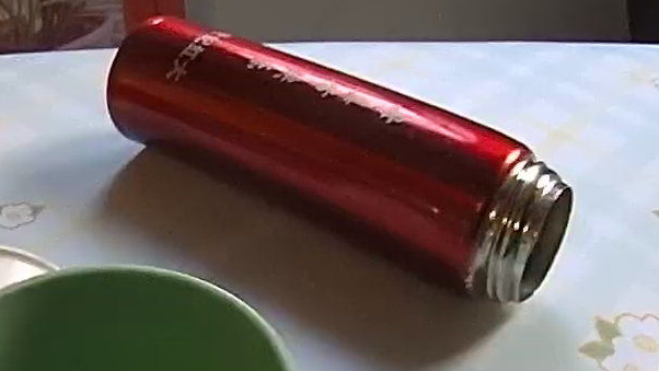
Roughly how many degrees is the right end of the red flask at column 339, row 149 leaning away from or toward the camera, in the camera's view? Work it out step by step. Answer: Ends: right column 555, row 254; left column 115, row 56
Axis, left to right (right, down, forward): (0.80, 0.38, -0.46)
Result: toward by 30°
